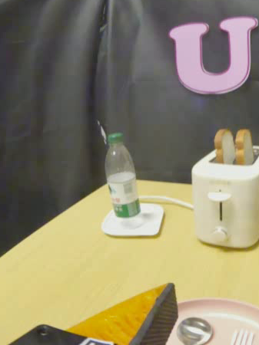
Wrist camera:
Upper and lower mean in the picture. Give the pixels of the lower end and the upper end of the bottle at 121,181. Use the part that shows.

131,228 and 115,132

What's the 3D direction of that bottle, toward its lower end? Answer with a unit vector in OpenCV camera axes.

x=0.13, y=0.97, z=0.20

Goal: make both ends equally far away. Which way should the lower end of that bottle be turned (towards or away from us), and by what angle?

turn it 14 degrees towards us

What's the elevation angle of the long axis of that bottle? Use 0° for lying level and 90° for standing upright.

81 degrees

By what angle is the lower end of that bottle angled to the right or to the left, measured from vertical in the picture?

10 degrees to the right

